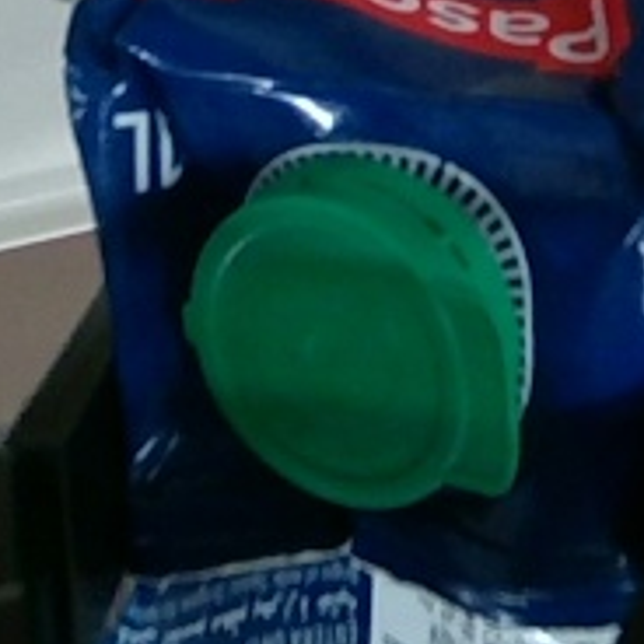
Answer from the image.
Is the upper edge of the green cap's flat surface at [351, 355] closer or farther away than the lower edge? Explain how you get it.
Normal (right, down, forward): [-0.29, 0.54, -0.79]
Result: Closer
